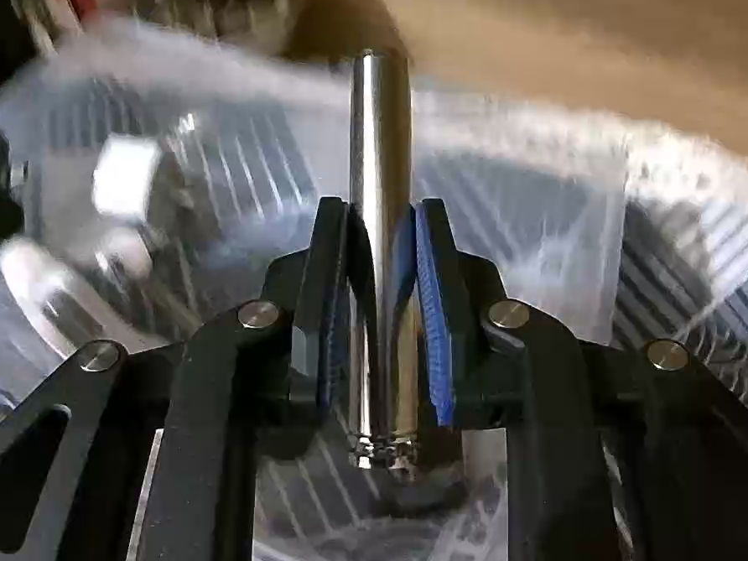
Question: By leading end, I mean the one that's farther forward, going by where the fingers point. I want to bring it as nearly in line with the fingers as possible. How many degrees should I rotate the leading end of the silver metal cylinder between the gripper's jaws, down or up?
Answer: Turn it down by 47°

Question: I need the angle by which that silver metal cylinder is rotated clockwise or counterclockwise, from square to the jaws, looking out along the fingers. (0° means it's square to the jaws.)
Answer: 0°

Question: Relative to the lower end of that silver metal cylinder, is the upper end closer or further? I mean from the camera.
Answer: Further

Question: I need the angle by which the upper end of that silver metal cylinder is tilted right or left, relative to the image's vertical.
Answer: 0°

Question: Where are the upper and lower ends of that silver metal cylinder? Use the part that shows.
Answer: [383, 52] and [382, 472]

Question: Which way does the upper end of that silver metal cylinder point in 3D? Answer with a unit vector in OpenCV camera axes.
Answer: x=0.01, y=-0.99, z=0.13

